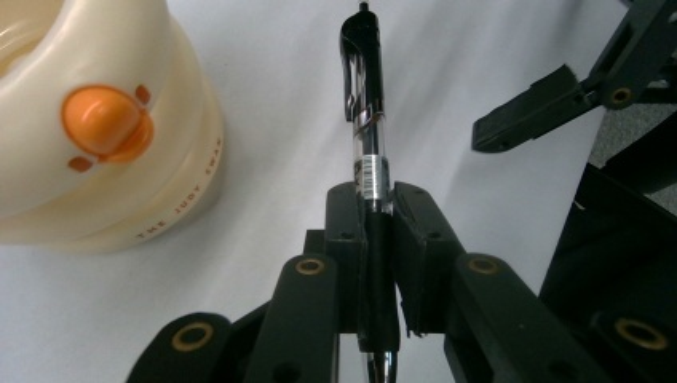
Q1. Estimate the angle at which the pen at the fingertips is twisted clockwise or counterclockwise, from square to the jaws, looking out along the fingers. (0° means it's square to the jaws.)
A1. counterclockwise by 2°

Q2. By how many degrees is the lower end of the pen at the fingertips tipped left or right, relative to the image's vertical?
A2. right by 4°

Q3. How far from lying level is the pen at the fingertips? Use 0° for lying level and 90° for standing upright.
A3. 8°

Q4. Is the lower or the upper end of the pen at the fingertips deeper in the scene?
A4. the upper end

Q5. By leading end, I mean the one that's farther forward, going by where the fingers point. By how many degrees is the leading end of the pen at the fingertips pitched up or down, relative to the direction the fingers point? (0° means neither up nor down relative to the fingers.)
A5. up by 50°

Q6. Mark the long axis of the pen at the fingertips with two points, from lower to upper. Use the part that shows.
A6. (384, 382) and (359, 2)

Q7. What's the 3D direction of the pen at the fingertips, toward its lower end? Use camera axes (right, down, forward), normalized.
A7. x=0.02, y=0.93, z=-0.38

